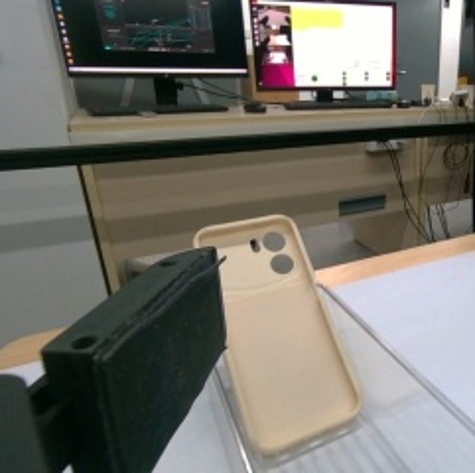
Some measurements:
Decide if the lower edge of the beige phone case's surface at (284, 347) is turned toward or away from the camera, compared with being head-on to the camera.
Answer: toward the camera
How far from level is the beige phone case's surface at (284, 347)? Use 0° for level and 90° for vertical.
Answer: 42°
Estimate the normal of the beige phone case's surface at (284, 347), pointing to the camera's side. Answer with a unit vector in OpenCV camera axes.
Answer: [0.01, -0.50, -0.86]
